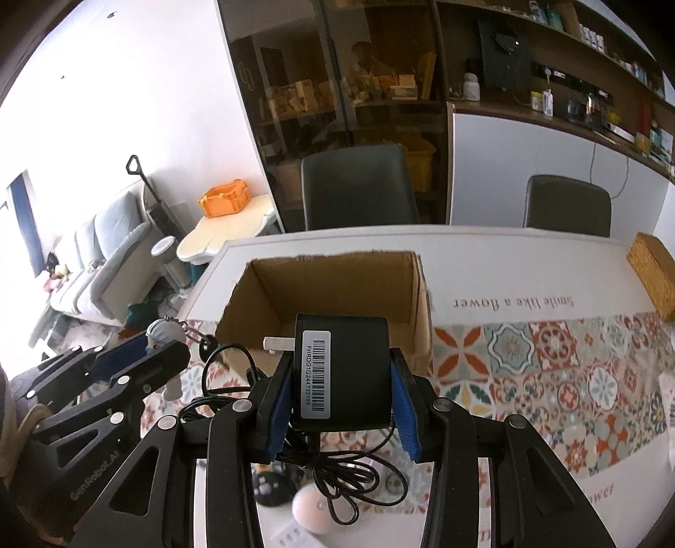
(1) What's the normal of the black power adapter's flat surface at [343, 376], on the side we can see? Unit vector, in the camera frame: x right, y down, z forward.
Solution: [0.05, -0.43, -0.90]
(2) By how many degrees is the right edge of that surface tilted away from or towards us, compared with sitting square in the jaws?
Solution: 4° away from us
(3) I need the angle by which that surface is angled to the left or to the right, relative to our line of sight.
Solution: 4° to the right
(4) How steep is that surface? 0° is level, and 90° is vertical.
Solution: 26°
